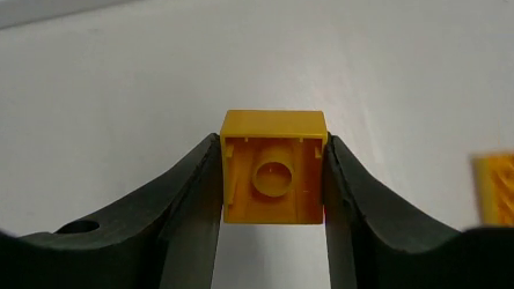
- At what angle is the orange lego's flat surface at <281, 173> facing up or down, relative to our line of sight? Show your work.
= Normal (right, down, forward): (-0.03, 0.31, -0.95)
Result: Down by 22 degrees.
